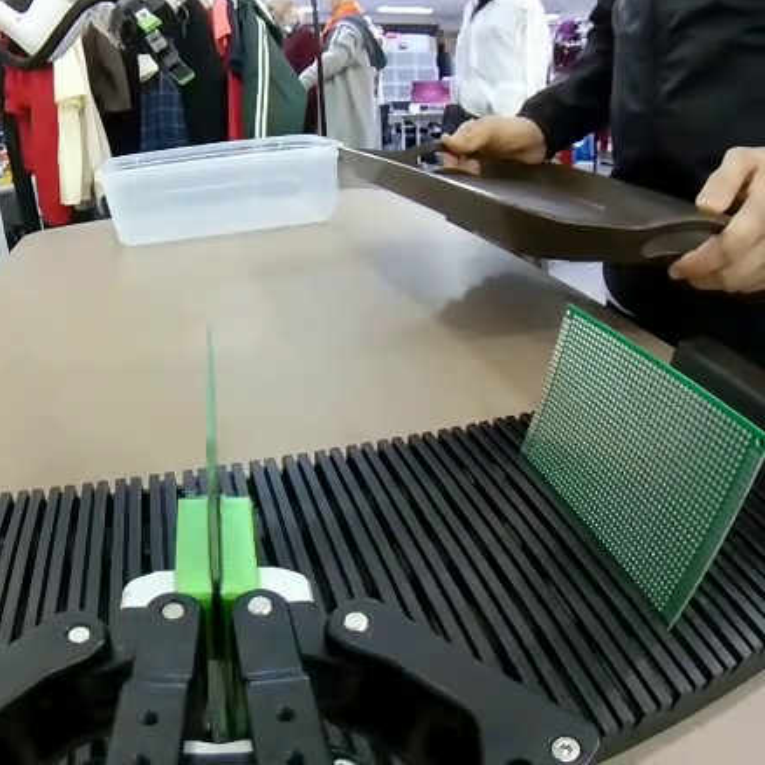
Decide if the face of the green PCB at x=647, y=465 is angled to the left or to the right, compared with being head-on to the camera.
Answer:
left
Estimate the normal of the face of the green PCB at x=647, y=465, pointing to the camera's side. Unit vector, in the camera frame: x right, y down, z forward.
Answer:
(-0.91, -0.06, -0.41)
